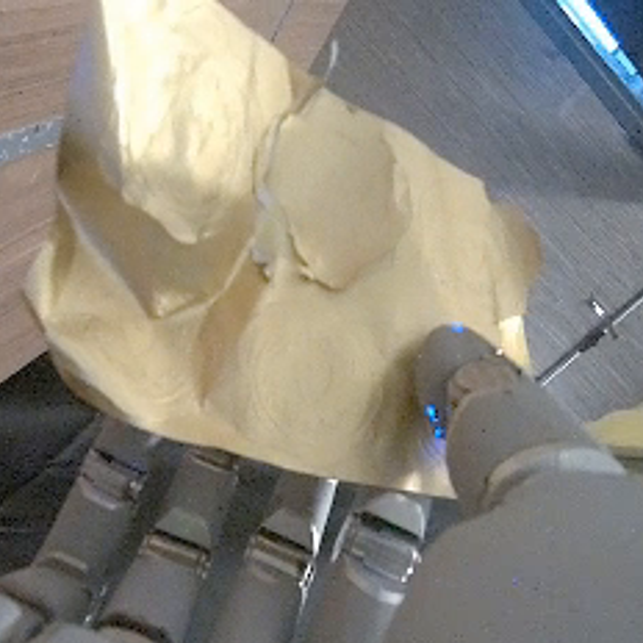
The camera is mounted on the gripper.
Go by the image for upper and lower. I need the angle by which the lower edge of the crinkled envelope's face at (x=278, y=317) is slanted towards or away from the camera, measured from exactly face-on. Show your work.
Normal (right, down, forward): [0.22, -0.38, -0.90]
Result: 23° towards
